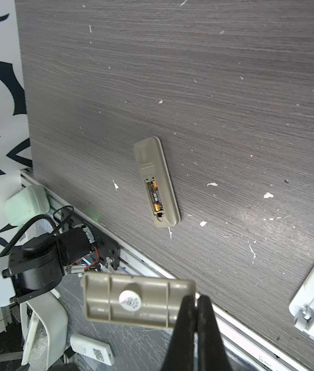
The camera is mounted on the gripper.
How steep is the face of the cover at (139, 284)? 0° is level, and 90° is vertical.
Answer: 27°
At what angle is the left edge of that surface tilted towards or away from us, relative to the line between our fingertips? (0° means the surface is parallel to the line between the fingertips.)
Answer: 6° away from us
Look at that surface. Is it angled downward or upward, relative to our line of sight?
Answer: Downward
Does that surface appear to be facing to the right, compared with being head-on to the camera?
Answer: No
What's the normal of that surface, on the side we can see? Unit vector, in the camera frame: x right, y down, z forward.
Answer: (-0.28, 0.07, -0.96)
